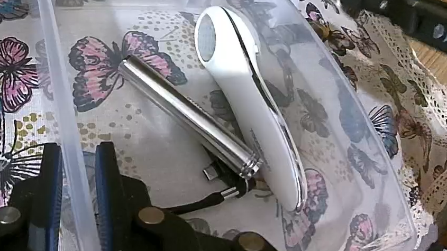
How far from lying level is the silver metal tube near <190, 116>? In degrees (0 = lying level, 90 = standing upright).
3°
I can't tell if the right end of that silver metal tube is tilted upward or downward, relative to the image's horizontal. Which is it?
Down
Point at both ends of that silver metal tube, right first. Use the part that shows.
<256, 172> and <122, 61>
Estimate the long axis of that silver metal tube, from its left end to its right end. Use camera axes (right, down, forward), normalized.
(0.78, 0.63, 0.00)
